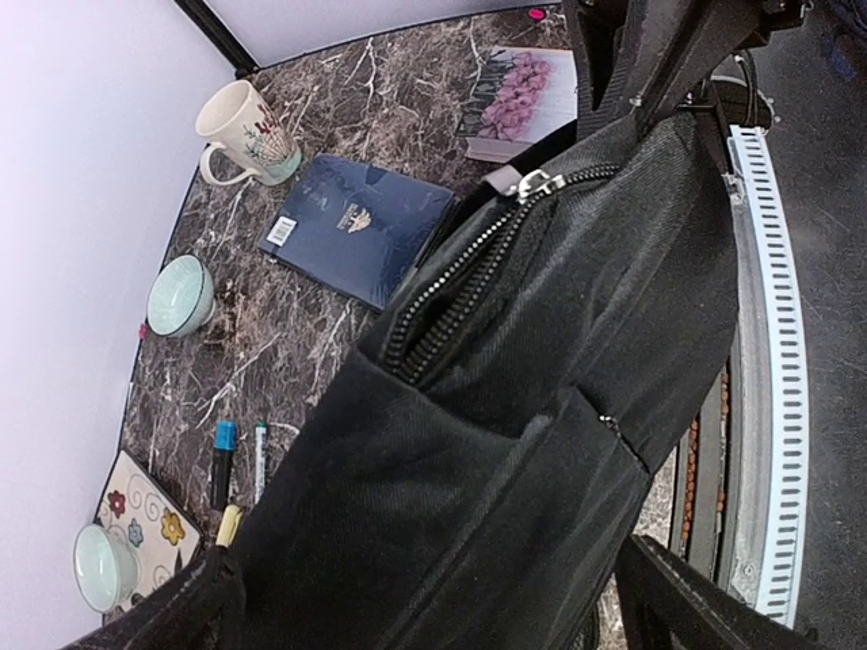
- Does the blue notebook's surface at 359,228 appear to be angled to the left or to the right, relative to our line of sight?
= Left
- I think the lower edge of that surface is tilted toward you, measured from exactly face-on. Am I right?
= Yes
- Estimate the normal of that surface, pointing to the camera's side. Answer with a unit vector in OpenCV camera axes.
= [-0.32, -0.31, -0.89]
